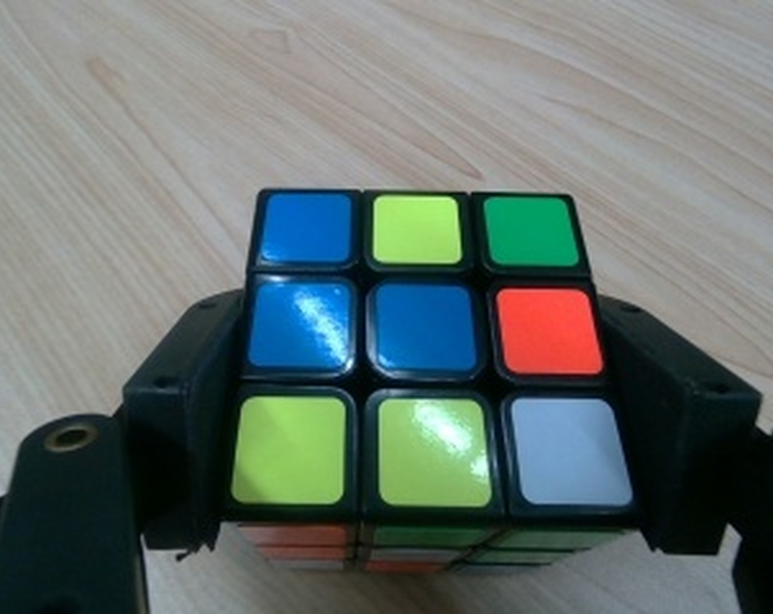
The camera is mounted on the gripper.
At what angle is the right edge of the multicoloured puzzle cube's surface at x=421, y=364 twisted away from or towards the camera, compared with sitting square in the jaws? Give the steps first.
Normal (right, down, forward): x=0.05, y=-0.51, z=-0.86
Line between the fingertips: x=1.00, y=0.01, z=0.06
Result: 0 degrees
